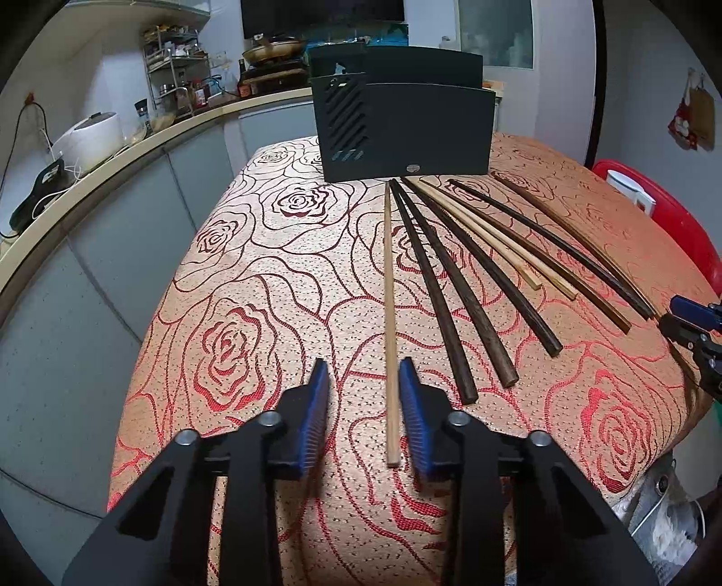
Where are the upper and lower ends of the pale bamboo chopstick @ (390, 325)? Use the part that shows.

(384, 182) and (391, 467)

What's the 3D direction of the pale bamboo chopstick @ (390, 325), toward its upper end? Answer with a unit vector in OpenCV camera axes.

[0.05, -0.71, 0.71]

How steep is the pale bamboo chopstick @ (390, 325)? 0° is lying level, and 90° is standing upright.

0°

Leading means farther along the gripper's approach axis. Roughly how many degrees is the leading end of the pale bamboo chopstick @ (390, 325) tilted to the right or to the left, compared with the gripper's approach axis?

Right by 4°

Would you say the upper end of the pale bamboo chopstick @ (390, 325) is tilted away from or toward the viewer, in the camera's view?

Away

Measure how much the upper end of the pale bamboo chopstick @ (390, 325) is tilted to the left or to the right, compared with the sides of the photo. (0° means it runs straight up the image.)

Left by 1°

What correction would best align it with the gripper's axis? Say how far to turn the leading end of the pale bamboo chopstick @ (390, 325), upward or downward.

Turn it down by 31°

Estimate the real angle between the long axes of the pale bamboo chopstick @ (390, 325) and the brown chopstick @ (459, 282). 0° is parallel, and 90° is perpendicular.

12°

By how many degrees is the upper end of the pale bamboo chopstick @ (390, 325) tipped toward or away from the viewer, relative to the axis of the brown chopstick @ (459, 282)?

Away by 2°

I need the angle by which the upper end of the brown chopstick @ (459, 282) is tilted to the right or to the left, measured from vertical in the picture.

Left by 30°

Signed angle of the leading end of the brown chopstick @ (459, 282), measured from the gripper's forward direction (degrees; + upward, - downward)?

30

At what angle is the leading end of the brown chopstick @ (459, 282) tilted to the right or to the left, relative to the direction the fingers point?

Left by 10°

